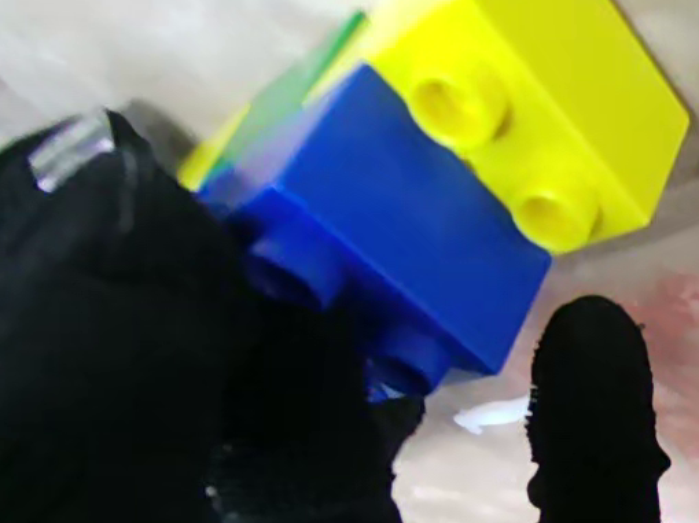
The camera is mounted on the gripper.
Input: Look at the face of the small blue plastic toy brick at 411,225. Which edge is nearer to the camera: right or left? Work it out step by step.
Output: Normal (right, down, forward): [0.39, -0.04, -0.92]
Result: The left edge
